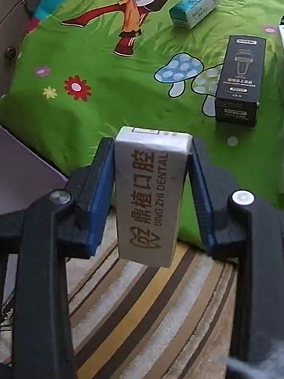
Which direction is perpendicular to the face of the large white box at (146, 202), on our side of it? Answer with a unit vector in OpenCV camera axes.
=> (-0.35, 0.57, -0.74)
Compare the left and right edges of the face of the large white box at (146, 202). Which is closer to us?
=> Right
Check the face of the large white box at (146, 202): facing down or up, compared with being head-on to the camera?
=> Down
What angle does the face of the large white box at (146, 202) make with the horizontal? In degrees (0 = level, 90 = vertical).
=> 54°
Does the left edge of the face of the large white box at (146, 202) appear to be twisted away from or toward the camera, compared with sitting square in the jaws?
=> Away
